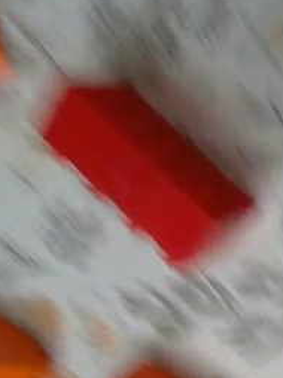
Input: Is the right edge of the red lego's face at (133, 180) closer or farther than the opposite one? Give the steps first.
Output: Normal (right, down, forward): x=-0.55, y=0.15, z=-0.82
Result: Closer.
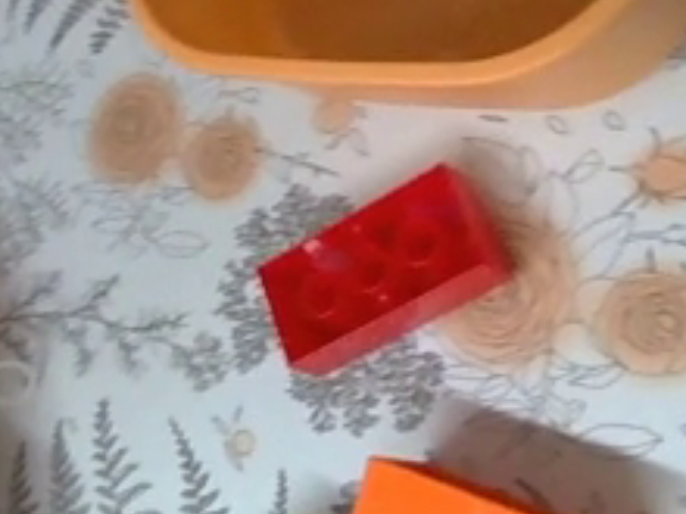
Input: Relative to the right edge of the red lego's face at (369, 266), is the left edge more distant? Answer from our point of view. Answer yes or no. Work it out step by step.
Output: Normal (right, down, forward): x=-0.44, y=-0.10, z=-0.89
Result: Yes.
